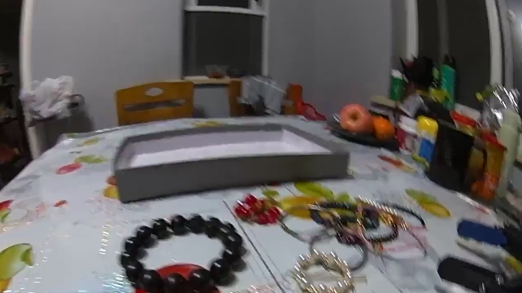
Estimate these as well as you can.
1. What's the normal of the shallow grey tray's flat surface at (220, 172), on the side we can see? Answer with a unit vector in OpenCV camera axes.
(0.40, 0.28, -0.87)
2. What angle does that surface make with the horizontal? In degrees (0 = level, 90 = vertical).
89 deg
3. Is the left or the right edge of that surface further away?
Right
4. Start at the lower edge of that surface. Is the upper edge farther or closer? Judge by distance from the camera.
Closer
